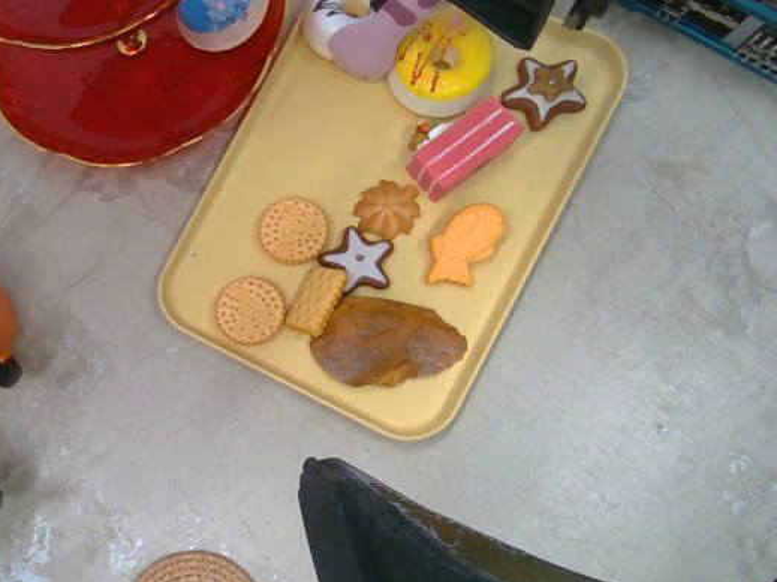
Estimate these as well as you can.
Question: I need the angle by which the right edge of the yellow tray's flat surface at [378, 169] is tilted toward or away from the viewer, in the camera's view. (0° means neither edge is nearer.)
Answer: 7° away from the viewer

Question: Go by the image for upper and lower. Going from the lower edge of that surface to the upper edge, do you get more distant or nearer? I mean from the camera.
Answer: More distant

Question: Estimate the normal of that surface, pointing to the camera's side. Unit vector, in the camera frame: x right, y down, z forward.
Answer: (0.14, -0.22, -0.96)

